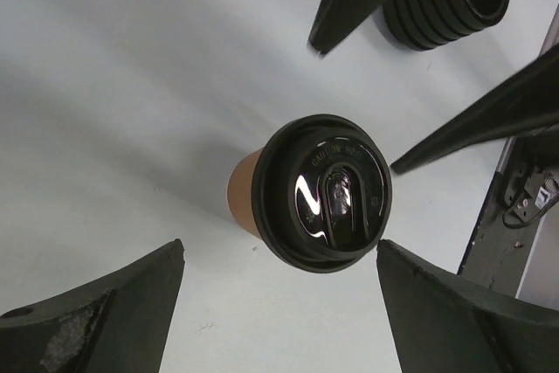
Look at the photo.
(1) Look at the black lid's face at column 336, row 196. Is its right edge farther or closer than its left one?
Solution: Farther
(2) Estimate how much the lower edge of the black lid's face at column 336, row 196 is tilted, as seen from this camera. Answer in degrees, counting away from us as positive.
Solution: 0
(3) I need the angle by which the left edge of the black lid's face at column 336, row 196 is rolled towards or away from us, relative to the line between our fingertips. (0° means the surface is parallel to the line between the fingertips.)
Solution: 28 deg towards
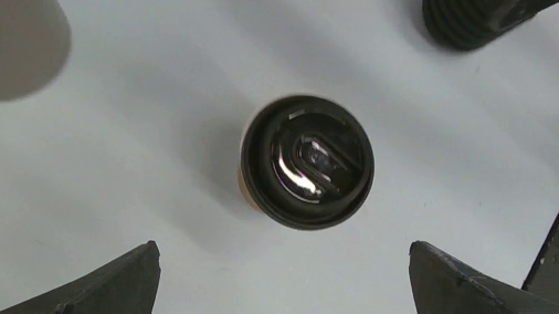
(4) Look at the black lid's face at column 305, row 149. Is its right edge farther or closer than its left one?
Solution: Farther
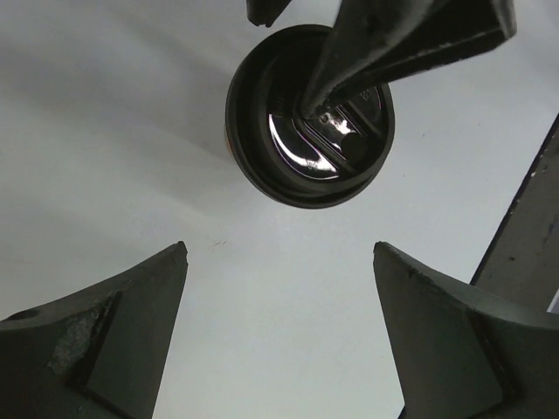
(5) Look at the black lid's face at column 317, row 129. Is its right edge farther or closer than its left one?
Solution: Farther
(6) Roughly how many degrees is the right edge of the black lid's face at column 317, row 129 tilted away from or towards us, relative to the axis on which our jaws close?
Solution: 21 deg away
